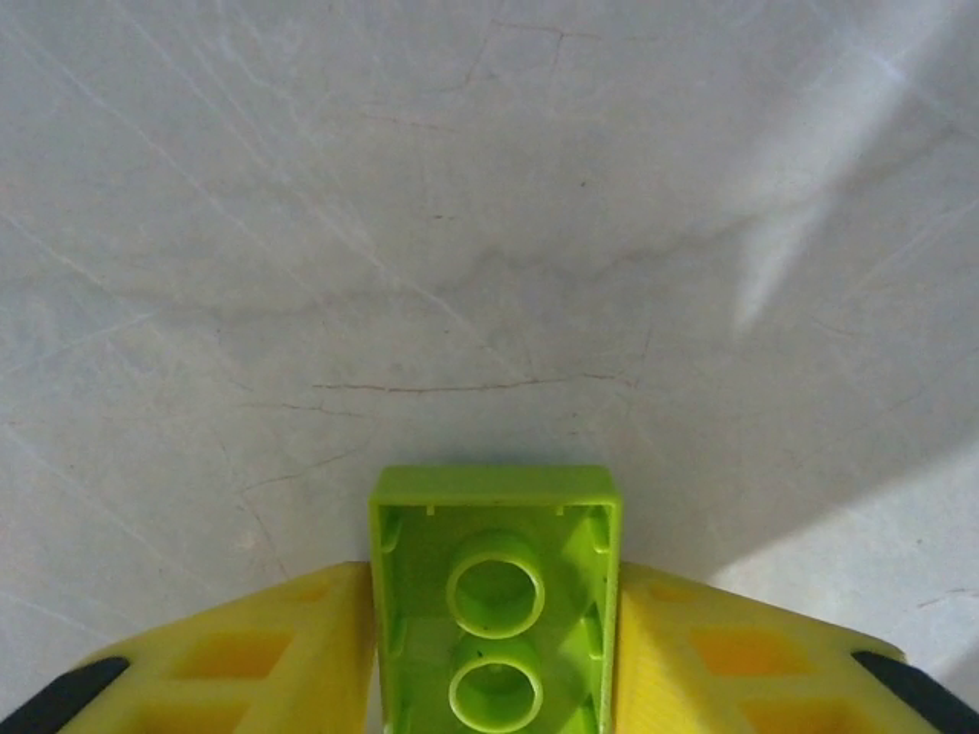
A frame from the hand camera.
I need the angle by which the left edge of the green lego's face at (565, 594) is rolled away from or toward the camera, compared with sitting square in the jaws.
1° away.
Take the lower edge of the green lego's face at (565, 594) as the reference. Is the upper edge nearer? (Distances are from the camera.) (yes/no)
Yes.
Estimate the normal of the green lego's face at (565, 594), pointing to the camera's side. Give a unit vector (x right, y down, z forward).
x=-0.01, y=0.22, z=-0.98
